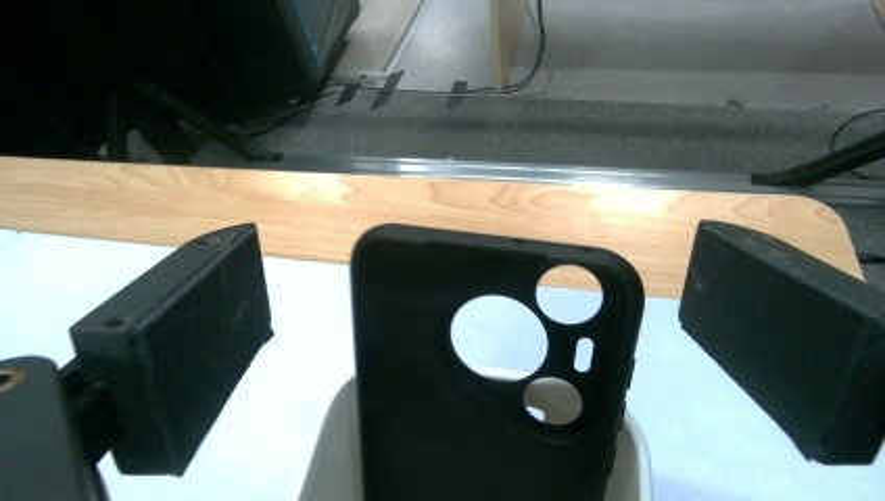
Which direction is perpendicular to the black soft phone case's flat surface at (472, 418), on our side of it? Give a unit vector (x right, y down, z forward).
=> [-0.25, 0.32, -0.91]
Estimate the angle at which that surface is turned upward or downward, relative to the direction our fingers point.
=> Downward by 3°.
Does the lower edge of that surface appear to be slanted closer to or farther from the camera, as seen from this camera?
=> Farther from the camera.
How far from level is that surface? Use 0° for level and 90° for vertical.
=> 61°.
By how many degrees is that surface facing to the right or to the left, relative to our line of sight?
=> To the left by 15°.
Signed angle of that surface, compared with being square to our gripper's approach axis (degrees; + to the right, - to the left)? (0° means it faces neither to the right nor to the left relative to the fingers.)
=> -15
